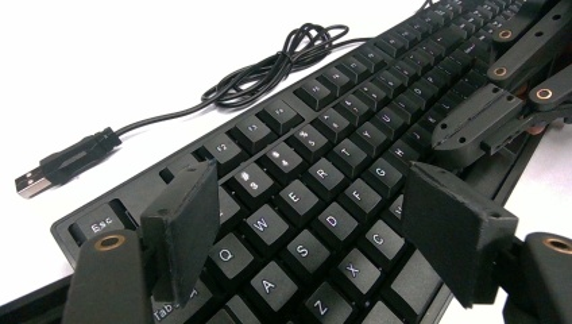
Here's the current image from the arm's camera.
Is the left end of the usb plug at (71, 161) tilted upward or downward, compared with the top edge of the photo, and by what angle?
31 degrees downward
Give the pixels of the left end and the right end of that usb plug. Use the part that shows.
(18, 192) and (116, 134)
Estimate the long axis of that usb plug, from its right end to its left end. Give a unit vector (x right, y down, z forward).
[-0.71, 0.59, -0.39]
